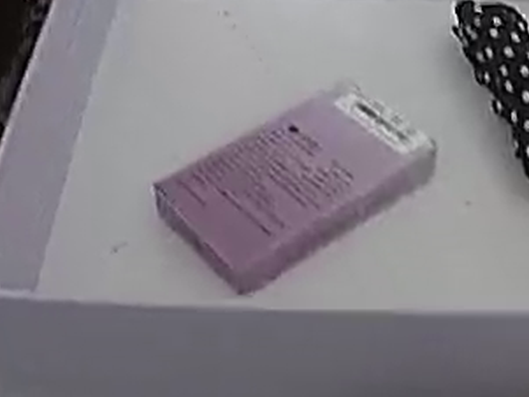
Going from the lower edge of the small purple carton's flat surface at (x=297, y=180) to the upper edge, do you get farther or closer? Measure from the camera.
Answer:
Farther.
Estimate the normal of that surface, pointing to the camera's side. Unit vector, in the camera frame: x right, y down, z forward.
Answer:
x=-0.04, y=-0.67, z=-0.74
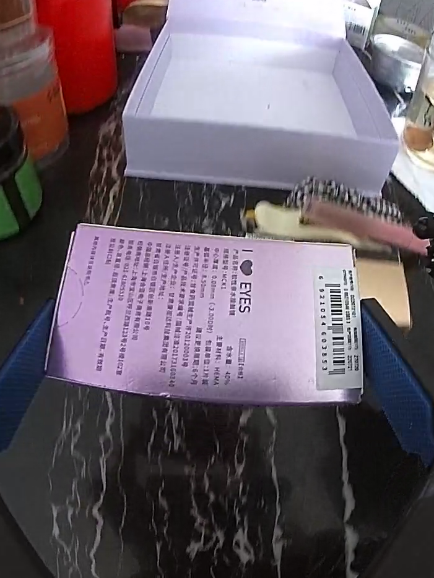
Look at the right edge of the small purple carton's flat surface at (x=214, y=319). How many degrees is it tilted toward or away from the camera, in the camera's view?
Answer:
2° away from the camera.
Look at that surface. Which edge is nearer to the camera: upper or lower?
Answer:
The lower edge.
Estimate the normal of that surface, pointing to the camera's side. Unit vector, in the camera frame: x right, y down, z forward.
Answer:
x=0.04, y=-0.28, z=-0.96
